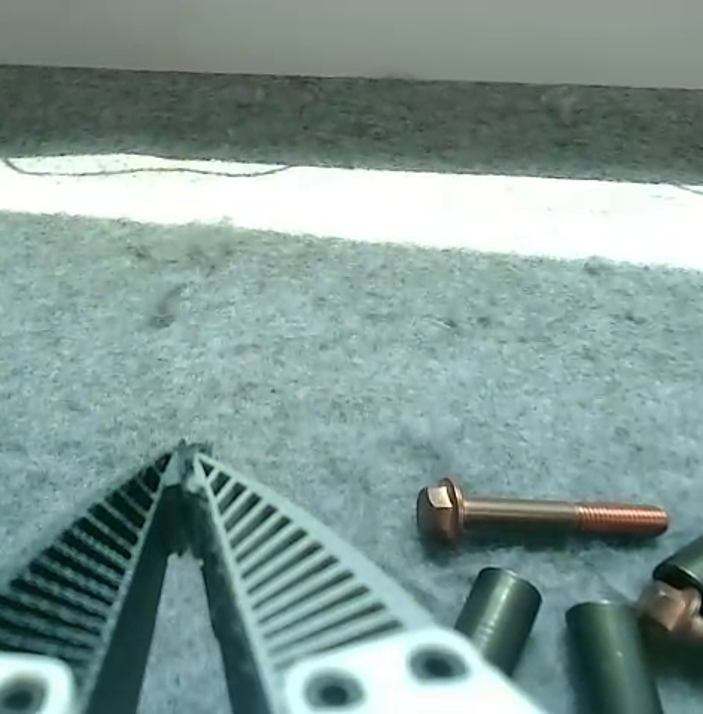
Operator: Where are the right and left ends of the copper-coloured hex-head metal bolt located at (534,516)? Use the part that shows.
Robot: (667,522) and (417,510)
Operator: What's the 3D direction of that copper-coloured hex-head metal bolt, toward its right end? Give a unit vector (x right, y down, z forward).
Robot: x=0.97, y=0.06, z=0.22
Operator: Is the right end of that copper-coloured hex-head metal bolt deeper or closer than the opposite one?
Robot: Deeper
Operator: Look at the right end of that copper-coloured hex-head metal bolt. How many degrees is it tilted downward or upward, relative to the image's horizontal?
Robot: 3 degrees down
